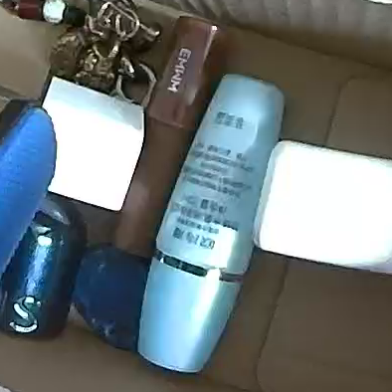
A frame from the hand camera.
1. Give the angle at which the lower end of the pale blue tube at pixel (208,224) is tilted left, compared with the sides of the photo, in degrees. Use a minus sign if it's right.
17
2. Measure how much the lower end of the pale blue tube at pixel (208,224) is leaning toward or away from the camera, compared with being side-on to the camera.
Away from the camera by 6 degrees.
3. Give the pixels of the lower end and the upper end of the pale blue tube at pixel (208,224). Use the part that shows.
(165,368) and (253,78)
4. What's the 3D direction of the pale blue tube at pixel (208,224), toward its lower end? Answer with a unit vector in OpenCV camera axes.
(-0.30, 0.95, 0.06)
